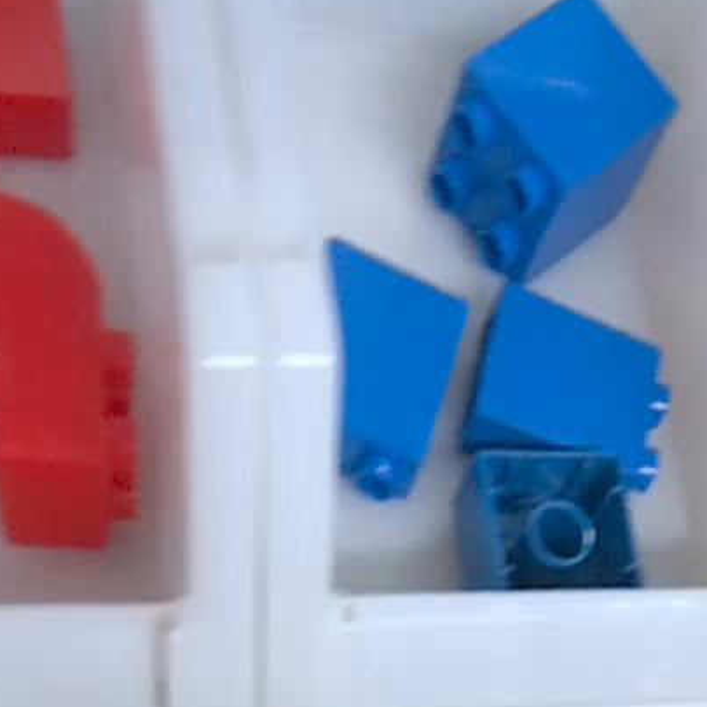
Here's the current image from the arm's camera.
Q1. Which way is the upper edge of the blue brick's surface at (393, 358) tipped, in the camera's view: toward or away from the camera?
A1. away

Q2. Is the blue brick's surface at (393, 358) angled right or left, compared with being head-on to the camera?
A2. right

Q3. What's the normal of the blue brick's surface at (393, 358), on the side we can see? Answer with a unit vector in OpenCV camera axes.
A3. (0.21, -0.56, -0.80)

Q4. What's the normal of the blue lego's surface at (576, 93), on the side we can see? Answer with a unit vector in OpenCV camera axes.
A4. (0.19, -0.56, -0.81)

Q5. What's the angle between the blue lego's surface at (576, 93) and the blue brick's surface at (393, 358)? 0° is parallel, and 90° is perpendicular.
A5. 1°

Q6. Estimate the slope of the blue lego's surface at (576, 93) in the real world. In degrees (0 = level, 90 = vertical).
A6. 1°

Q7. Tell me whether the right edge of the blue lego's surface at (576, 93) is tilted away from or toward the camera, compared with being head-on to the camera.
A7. away

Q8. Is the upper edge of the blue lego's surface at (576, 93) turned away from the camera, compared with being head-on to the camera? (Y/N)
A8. Y

